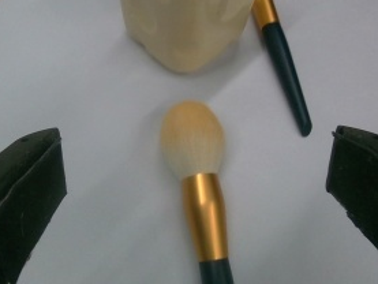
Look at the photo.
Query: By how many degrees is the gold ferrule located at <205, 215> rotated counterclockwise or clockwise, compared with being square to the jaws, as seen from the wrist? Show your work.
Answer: Ends: upper <197, 174>; lower <214, 260>
Axis, lower to upper (right, down, forward): x=-0.18, y=-0.97, z=0.17
Fingers: x=-0.07, y=-0.37, z=0.93
Result: Counterclockwise by 11°
